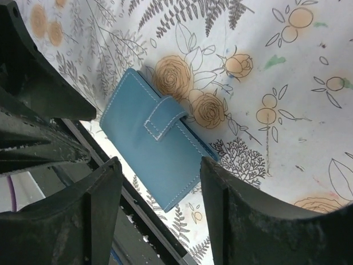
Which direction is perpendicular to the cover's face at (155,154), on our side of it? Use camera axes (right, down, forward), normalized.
(-0.55, 0.16, -0.82)

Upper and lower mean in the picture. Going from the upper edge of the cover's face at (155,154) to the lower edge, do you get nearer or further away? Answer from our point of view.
further away

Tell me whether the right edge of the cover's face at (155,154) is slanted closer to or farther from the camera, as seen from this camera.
closer

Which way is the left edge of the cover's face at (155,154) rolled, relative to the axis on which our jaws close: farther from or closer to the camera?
farther

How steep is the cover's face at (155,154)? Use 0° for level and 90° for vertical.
0 deg

